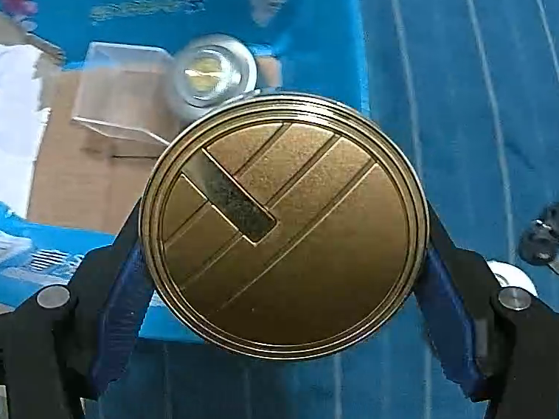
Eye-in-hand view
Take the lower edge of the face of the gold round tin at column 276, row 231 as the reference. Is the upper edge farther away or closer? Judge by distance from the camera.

closer

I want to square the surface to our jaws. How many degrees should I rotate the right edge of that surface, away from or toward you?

turn it 2° away from me

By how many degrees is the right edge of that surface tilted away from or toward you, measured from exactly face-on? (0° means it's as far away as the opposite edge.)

2° toward

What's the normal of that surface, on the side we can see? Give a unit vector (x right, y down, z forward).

(-0.03, 0.17, -0.99)

